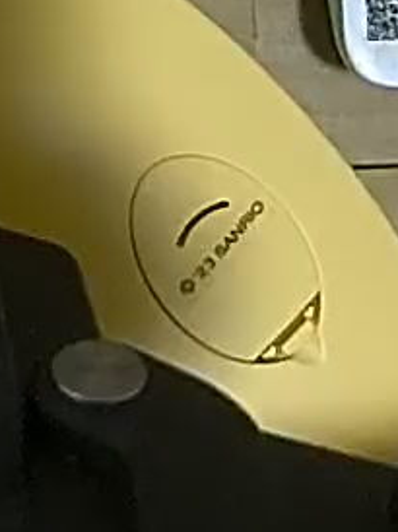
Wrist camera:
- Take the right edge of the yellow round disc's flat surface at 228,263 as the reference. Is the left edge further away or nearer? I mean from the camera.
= nearer
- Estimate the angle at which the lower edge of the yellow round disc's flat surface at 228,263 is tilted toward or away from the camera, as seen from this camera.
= away from the camera by 1 deg
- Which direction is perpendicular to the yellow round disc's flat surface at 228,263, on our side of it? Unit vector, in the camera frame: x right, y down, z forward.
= x=0.35, y=0.03, z=-0.94
